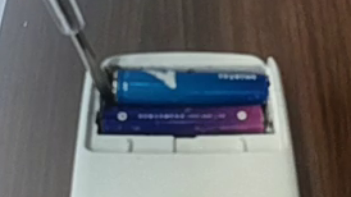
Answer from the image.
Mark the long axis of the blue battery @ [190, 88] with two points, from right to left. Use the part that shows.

[268, 89] and [113, 86]

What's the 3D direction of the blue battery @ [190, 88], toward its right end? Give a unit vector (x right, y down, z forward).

(1.00, 0.02, 0.01)

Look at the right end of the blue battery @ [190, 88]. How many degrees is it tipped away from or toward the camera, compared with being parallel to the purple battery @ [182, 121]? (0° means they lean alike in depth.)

0 degrees

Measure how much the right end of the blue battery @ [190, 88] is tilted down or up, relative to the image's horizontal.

1 degree down

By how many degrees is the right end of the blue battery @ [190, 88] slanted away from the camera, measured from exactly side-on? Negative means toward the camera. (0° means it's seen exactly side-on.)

3

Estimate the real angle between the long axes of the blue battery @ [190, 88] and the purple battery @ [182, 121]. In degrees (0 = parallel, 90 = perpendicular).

1 degree

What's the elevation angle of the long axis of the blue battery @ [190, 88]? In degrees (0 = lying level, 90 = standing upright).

54 degrees

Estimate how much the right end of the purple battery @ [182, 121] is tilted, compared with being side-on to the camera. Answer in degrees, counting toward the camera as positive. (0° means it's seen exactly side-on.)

-1

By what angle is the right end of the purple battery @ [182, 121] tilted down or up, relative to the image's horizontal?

1 degree down

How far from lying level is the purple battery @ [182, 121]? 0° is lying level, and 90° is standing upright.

54 degrees

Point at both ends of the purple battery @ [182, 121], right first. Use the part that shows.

[264, 121] and [100, 119]

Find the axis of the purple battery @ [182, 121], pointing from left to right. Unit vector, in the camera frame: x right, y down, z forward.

(1.00, 0.01, 0.01)

